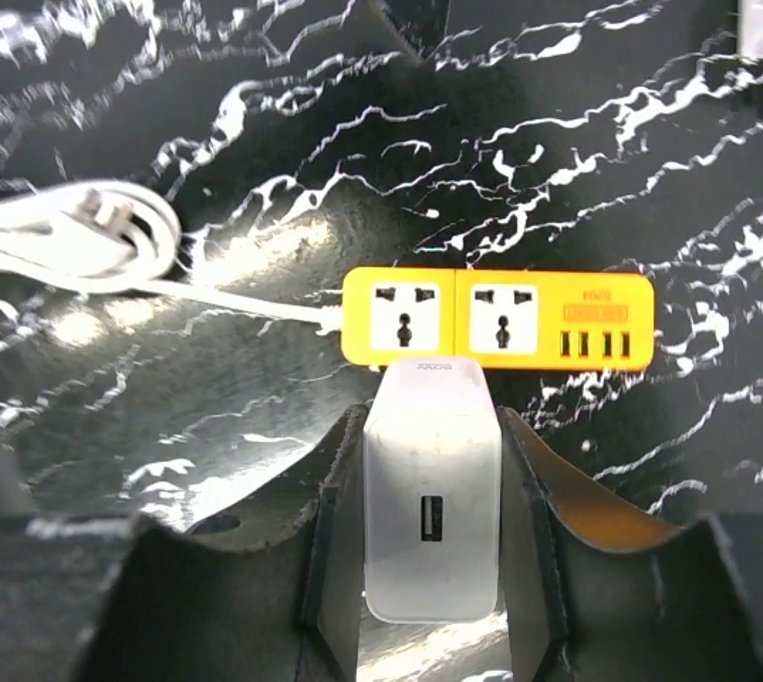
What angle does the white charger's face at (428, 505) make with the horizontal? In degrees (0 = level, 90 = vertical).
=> 10°
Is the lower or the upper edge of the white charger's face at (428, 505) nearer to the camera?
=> the upper edge
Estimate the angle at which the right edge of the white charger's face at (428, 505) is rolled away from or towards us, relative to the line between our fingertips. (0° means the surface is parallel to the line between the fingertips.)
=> towards us by 2°
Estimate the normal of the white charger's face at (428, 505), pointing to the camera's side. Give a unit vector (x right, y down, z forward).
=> [-0.14, 0.11, -0.98]
